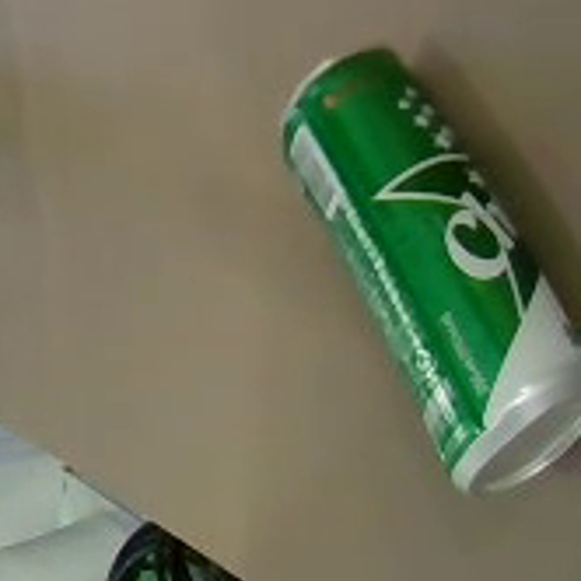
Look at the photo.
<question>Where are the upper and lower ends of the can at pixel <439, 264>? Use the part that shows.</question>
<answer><324, 65> and <538, 473></answer>
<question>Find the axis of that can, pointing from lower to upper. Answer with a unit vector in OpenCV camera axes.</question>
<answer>[-0.40, -0.78, 0.48]</answer>
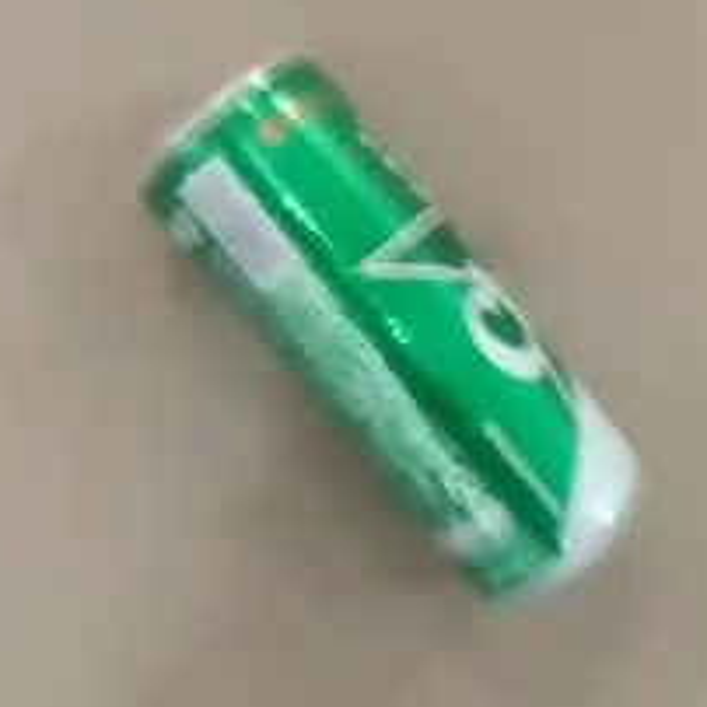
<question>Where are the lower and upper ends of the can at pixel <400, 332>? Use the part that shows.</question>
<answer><592, 564> and <207, 101></answer>
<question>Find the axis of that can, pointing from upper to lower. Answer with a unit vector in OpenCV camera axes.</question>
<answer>[0.64, 0.76, 0.04]</answer>
